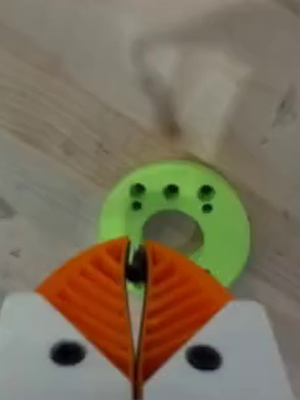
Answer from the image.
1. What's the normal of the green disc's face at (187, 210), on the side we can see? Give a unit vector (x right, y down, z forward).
(-0.11, 0.28, -0.95)
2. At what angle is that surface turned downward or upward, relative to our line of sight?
Downward by 17°.
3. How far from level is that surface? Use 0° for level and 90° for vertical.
2°.
